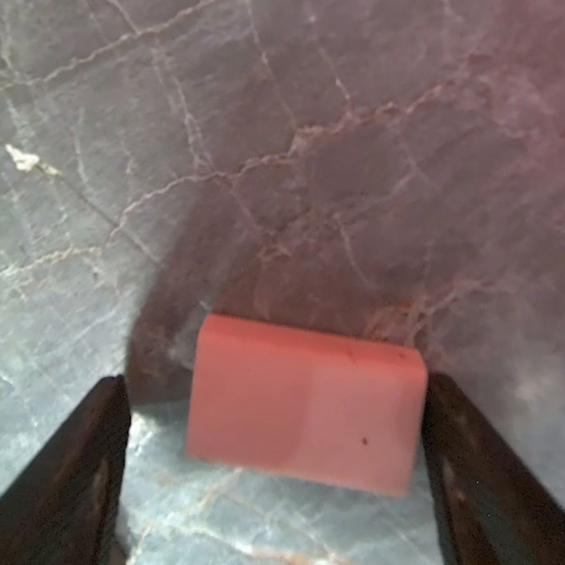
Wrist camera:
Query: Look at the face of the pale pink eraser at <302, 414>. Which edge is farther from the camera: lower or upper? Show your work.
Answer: Normal (right, down, forward): (-0.06, 0.33, -0.94)
Result: the lower edge
